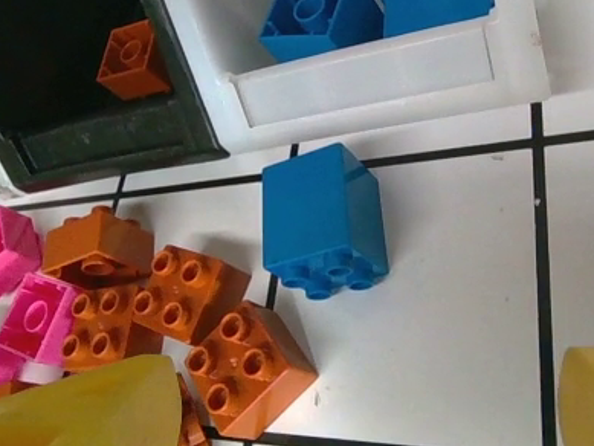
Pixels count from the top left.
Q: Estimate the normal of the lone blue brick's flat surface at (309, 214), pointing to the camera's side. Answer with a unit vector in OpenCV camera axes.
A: (-0.50, -0.35, -0.79)
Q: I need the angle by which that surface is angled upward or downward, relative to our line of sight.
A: Up by 25 degrees.
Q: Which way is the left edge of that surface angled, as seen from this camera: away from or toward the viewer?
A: Away.
